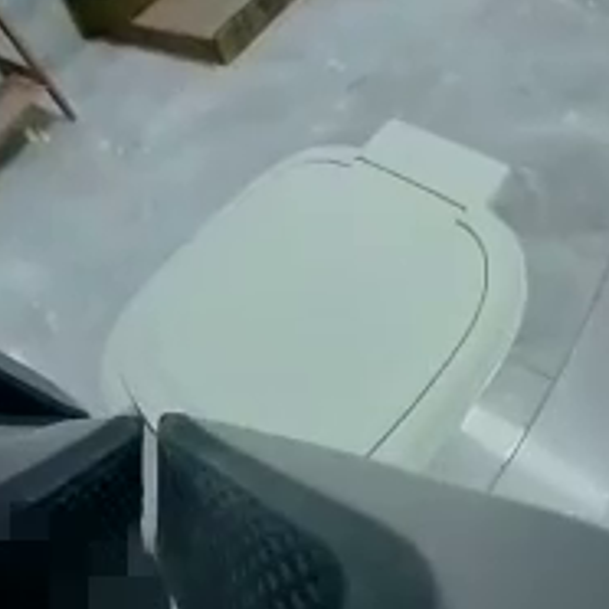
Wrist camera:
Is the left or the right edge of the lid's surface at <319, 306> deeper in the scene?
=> the left edge
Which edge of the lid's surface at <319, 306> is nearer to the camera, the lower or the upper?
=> the lower edge
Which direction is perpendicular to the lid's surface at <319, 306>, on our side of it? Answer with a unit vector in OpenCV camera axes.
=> x=-0.20, y=-0.41, z=-0.89
